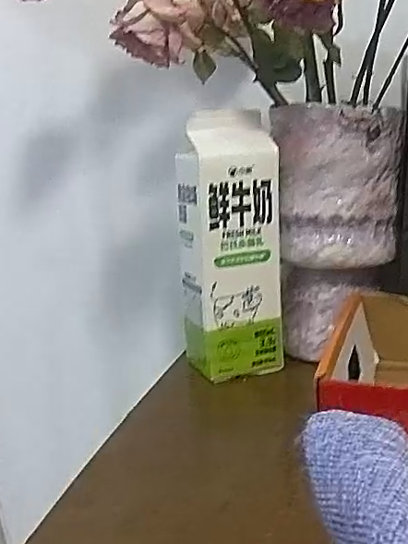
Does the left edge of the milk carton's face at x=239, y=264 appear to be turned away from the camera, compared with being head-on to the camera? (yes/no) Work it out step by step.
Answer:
Normal (right, down, forward): (0.31, 0.16, -0.94)
Result: no
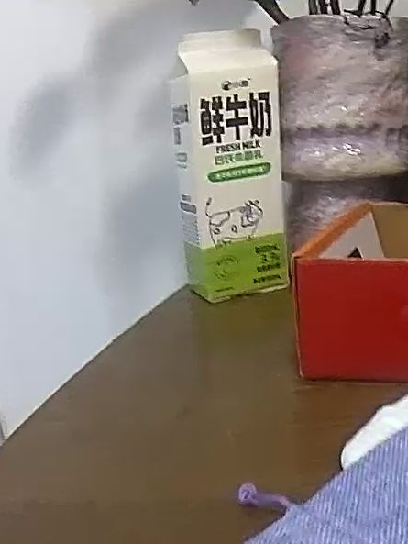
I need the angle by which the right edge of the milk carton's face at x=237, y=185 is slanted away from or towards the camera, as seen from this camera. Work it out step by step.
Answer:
Normal (right, down, forward): (0.26, 0.16, -0.95)
Result: 17° away from the camera
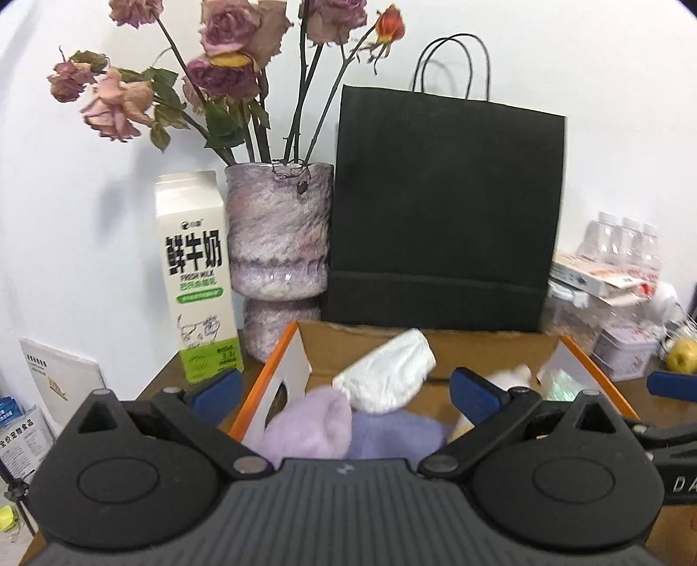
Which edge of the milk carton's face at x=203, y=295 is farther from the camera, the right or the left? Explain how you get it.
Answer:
Normal (right, down, forward): (0.53, 0.28, -0.80)
Result: the right edge
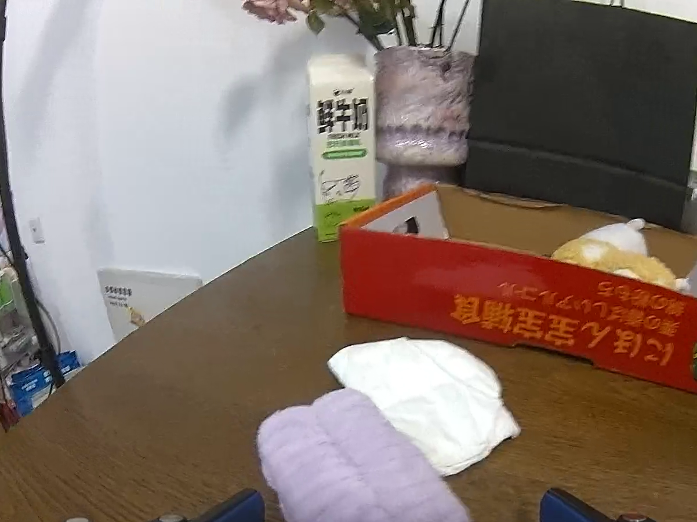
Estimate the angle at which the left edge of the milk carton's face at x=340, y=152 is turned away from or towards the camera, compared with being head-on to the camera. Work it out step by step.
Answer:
Normal (right, down, forward): (0.16, 0.30, -0.94)
Result: 8° towards the camera
